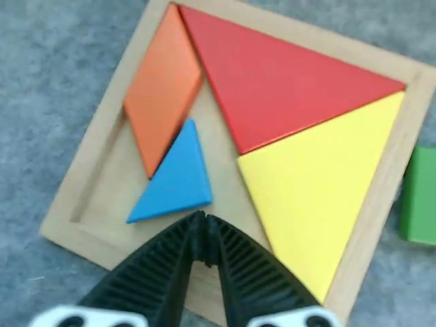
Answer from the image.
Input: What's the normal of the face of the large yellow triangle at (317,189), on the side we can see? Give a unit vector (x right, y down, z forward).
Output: [-0.09, -0.11, -0.99]
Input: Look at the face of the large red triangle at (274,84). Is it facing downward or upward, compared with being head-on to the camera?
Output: up
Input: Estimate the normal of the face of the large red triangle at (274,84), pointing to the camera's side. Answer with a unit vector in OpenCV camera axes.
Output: [-0.10, -0.14, -0.99]
